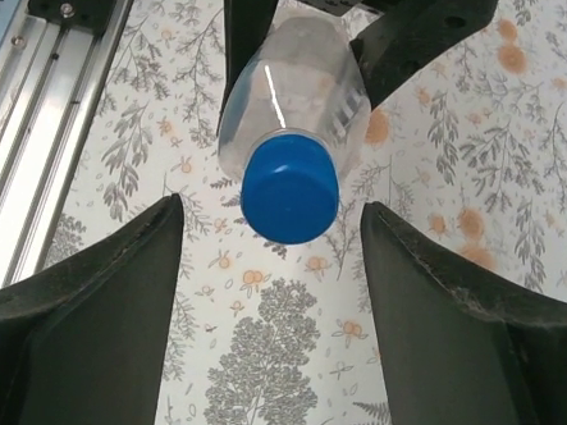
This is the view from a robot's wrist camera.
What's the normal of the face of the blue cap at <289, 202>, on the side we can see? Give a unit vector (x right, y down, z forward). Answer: (-0.02, 0.50, -0.87)
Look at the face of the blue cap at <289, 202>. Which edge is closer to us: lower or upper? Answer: upper
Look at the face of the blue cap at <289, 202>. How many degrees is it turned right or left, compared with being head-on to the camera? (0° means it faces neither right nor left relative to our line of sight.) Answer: left by 1°
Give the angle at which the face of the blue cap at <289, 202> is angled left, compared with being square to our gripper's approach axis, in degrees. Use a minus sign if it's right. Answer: 2
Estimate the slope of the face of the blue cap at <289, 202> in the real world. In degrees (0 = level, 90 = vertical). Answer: 47°
